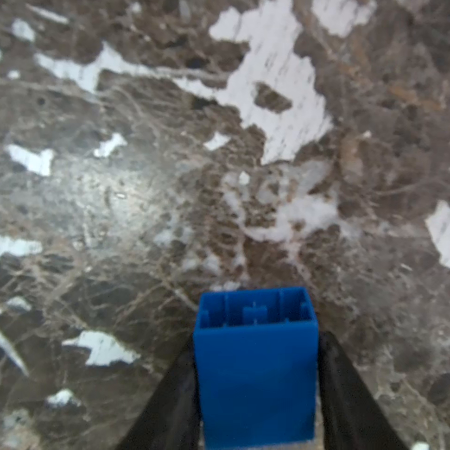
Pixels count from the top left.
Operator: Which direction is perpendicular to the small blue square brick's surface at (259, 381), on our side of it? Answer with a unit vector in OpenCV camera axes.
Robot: (-0.03, 0.35, -0.93)
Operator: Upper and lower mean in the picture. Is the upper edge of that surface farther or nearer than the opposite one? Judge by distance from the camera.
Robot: nearer
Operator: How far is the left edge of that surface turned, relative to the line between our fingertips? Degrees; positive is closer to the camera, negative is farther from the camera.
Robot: 4
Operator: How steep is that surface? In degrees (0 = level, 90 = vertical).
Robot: 4 degrees
